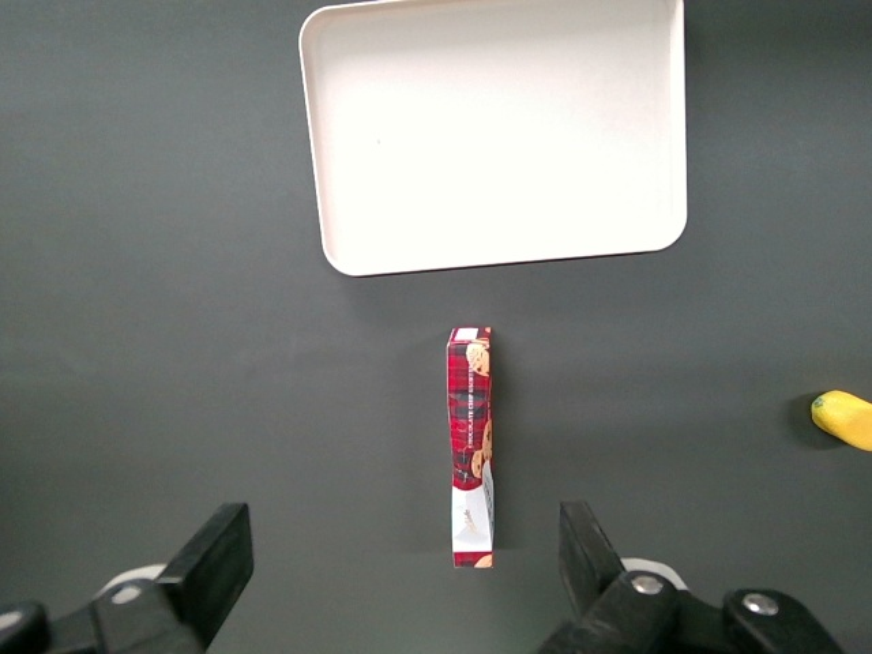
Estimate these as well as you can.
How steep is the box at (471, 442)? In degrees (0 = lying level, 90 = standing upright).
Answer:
4°
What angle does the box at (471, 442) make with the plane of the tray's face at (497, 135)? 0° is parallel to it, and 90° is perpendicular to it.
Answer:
3°
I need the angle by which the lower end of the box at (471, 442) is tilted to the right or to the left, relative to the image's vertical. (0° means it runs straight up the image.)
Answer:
right by 3°
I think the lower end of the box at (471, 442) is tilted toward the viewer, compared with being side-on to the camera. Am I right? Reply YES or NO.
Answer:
NO
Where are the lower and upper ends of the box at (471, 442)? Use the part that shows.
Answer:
(477, 567) and (465, 327)
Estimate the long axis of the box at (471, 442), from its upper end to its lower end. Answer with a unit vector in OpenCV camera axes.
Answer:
[0.06, 0.98, 0.21]
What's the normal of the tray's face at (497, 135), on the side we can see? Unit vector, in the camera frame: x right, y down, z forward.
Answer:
[-0.04, 0.16, -0.99]
